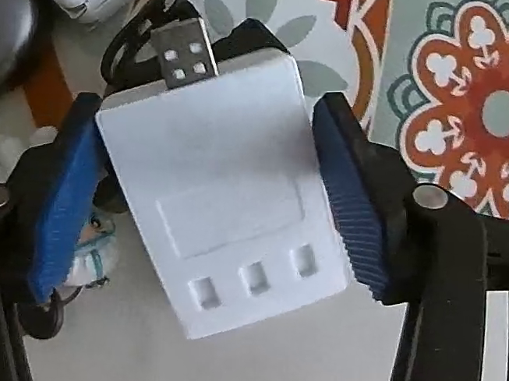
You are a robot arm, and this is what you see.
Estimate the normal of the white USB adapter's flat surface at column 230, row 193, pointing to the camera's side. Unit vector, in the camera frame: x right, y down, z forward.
[0.14, 0.42, -0.90]

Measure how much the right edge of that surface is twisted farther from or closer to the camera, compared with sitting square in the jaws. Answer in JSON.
{"direction": "farther", "degrees": 3}

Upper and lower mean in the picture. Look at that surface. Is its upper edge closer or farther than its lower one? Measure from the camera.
closer

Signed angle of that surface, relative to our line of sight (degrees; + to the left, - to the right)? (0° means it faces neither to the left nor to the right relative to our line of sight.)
-6

